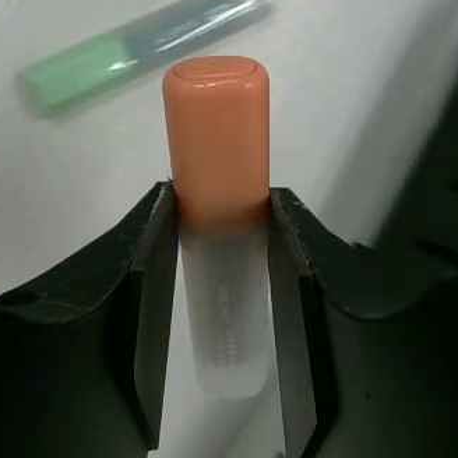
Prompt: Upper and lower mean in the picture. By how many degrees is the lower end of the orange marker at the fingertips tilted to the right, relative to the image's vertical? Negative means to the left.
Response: 2

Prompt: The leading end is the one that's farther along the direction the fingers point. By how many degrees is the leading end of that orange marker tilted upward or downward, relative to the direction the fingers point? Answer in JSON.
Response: {"direction": "up", "degrees": 69}

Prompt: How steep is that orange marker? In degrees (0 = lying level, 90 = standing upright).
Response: 23°

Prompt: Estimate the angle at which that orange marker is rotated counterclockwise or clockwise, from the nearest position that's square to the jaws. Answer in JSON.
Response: {"direction": "CCW", "degrees": 1}

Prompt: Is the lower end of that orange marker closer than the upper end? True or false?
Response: False

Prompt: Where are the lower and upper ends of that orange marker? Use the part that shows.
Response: <229, 398> and <215, 57>

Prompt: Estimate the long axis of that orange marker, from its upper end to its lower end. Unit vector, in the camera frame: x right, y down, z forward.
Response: x=0.02, y=0.77, z=0.64

